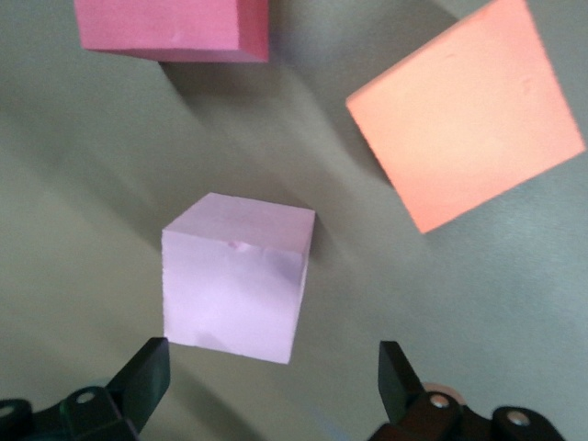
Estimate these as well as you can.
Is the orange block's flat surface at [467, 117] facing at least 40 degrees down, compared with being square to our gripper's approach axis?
no
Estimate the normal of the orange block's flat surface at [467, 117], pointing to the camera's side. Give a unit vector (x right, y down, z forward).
[-0.14, 0.34, -0.93]
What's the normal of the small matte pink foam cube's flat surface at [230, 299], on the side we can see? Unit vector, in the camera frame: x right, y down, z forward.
[-0.12, 0.33, -0.94]
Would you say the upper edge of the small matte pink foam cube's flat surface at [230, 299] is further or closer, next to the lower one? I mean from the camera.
closer
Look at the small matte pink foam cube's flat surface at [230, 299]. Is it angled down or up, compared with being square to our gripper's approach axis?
down
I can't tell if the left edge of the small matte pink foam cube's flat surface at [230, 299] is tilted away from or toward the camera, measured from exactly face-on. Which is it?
away
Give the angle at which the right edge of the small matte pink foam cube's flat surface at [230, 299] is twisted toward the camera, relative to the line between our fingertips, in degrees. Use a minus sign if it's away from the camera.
7
